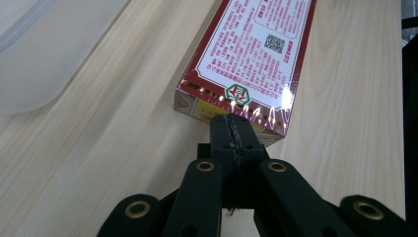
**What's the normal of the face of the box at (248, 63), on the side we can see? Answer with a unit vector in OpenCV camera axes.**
x=0.18, y=-0.33, z=-0.93

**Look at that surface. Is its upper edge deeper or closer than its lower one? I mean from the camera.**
deeper

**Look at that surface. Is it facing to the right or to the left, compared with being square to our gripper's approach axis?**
right

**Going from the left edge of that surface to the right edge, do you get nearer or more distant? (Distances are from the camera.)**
more distant

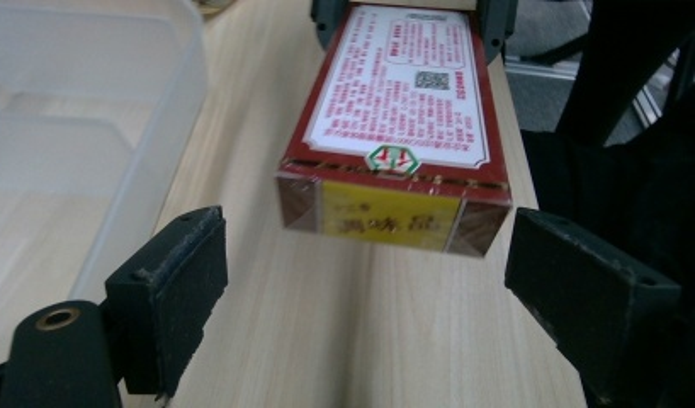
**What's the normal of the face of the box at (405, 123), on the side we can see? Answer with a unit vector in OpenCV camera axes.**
x=0.02, y=-0.65, z=-0.76

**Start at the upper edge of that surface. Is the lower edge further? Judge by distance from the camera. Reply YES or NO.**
NO

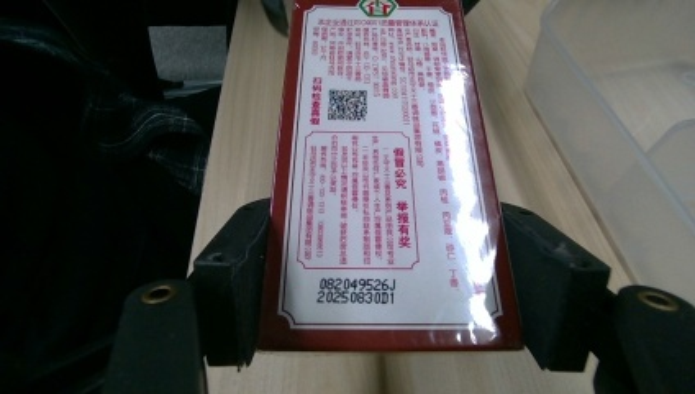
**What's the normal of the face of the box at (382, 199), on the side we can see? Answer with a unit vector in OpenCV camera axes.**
x=0.02, y=-0.42, z=-0.91

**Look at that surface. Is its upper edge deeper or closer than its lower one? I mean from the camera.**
deeper

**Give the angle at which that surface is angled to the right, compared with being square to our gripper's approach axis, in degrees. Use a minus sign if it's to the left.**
0

